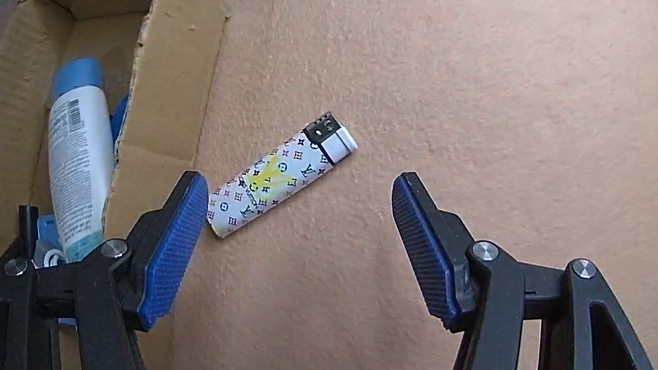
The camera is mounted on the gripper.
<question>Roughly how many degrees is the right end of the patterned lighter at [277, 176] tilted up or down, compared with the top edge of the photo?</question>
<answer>36° up</answer>
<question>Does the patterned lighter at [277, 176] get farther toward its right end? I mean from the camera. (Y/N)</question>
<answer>N</answer>
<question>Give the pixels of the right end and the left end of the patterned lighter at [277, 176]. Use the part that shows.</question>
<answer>[344, 126] and [208, 223]</answer>
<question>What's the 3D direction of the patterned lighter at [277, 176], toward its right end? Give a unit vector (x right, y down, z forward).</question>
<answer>(0.80, -0.58, -0.12)</answer>
